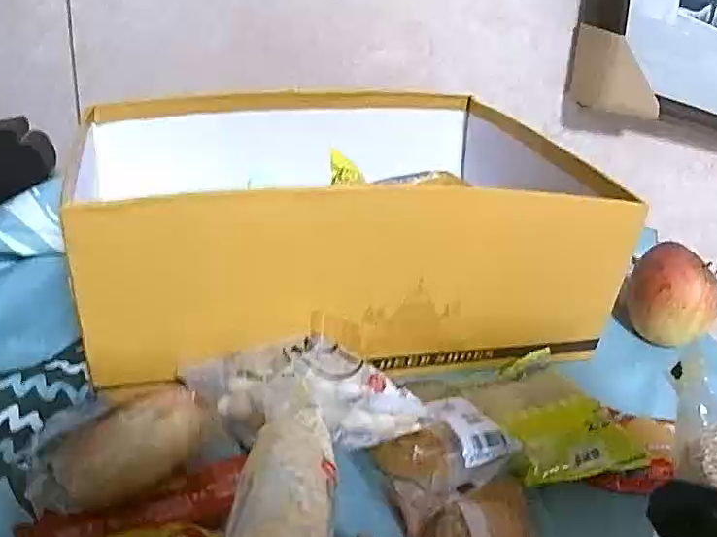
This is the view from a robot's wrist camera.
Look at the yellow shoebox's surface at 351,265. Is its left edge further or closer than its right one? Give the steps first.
Normal (right, down, forward): (0.30, 0.49, -0.82)
Result: closer
